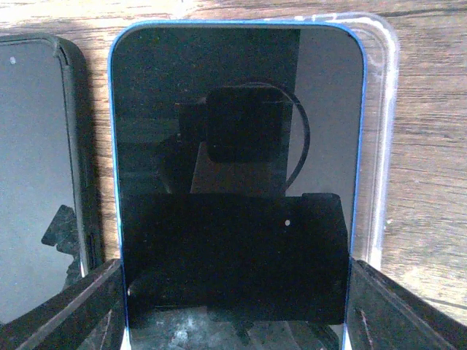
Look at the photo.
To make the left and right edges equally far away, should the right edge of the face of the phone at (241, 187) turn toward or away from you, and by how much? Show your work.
Normal (right, down, forward): x=0.00, y=0.13, z=-0.99
Result: turn it 2 deg toward me
